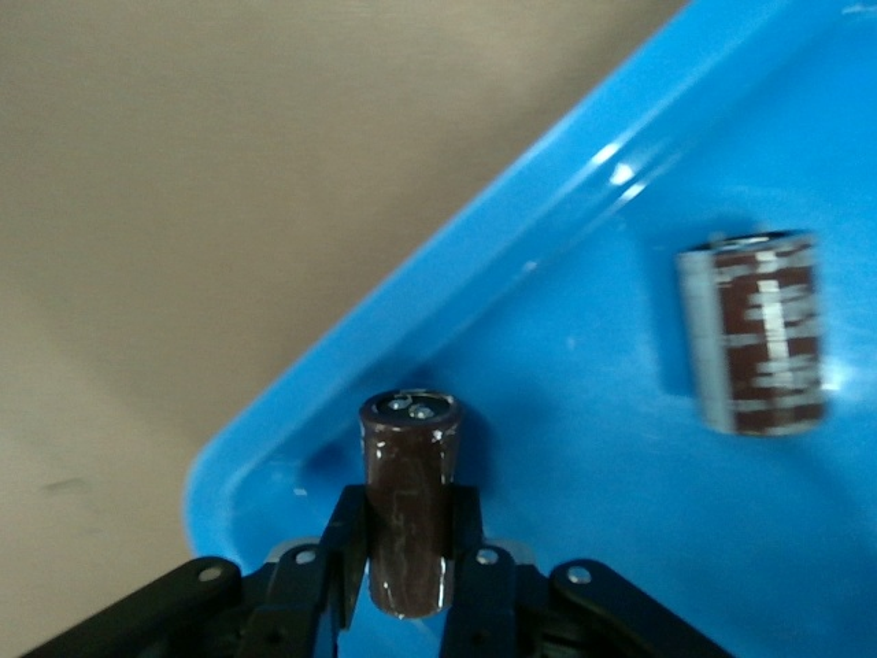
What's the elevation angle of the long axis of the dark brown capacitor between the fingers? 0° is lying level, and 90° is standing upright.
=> 1°
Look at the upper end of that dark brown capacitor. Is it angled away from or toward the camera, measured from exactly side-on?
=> toward
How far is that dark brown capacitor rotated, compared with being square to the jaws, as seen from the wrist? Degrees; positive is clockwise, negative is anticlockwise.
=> 2
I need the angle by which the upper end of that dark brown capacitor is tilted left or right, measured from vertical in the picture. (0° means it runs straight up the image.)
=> right by 1°
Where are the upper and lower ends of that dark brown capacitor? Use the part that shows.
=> column 412, row 389 and column 410, row 617
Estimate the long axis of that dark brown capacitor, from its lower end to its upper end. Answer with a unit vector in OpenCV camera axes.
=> x=0.02, y=-0.98, z=-0.20
